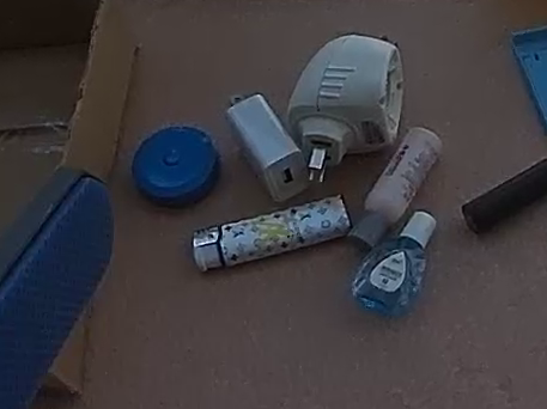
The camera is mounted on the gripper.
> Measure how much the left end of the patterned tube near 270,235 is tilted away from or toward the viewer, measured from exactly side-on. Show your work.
Ends: left 192,255; right 348,214
Axis, right to left (right, down, forward): x=-0.96, y=0.28, z=0.08
Result: 6 degrees away from the viewer
